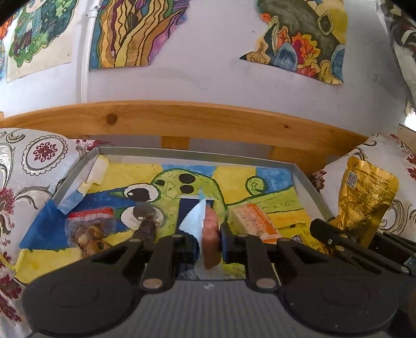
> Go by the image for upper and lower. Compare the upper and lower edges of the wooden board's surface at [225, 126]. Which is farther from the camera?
lower
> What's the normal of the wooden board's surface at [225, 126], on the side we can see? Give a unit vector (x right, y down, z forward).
x=0.04, y=0.42, z=-0.91
